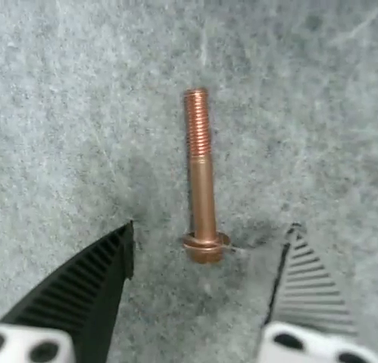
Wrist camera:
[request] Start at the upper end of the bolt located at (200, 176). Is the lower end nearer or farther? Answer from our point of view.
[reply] farther
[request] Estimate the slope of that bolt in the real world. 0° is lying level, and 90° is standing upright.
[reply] 3 degrees
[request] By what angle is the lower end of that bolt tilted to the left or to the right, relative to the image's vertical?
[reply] 4 degrees right
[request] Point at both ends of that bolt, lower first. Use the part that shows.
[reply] (207, 262) and (194, 89)
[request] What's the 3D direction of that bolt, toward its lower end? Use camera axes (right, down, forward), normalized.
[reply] (0.08, 0.97, 0.22)
